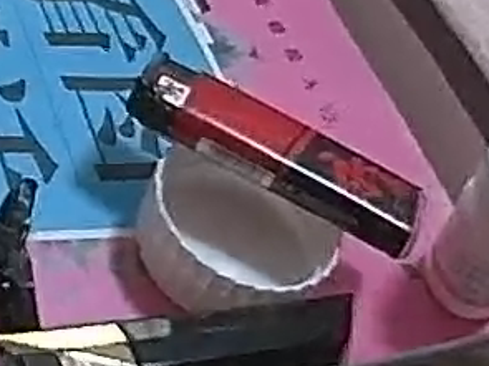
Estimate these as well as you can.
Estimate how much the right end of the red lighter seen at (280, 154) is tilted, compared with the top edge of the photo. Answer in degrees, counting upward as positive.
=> -29
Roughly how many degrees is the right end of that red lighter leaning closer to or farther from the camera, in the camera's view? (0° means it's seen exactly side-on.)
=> 5 degrees farther
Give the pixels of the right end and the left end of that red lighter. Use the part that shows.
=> (418, 233) and (138, 77)
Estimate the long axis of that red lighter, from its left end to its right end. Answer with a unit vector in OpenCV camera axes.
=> (0.88, 0.47, 0.07)
